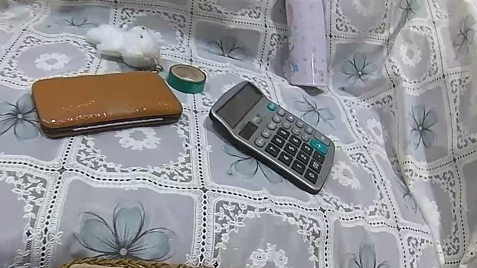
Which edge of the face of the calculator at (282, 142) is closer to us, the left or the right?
Left
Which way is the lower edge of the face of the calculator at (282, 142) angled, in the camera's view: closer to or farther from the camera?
Closer
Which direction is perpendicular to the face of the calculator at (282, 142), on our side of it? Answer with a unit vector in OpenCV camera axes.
x=0.37, y=-0.74, z=-0.57
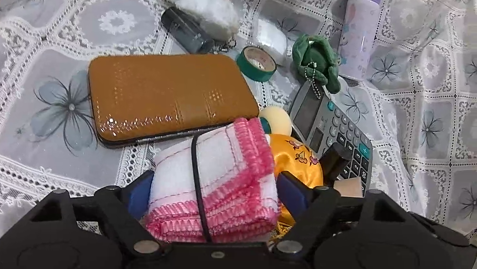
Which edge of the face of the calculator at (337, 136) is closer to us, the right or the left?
Left
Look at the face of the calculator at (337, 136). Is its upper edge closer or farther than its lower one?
Farther
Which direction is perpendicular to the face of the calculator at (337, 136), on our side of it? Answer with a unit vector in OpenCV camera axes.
x=0.47, y=-0.47, z=-0.75
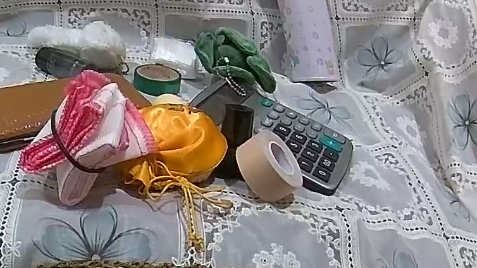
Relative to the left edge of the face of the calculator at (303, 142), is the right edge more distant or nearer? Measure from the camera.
More distant
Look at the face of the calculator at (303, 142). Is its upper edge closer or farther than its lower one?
Farther
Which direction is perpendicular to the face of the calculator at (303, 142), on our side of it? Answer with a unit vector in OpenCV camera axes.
x=0.29, y=-0.83, z=-0.47
